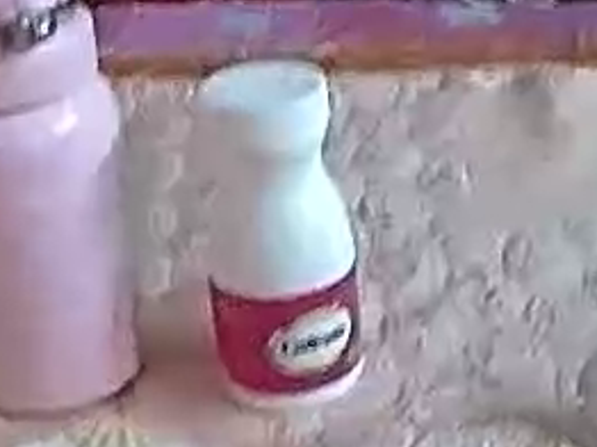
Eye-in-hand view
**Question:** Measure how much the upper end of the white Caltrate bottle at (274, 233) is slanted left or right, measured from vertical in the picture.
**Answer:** 9° left

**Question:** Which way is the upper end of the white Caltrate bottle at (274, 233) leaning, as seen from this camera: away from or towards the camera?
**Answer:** towards

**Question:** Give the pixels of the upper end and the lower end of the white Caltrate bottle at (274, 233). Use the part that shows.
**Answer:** (249, 62) and (301, 403)

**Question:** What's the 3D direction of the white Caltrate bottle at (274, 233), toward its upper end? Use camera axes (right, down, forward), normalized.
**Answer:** x=-0.14, y=-0.93, z=-0.34

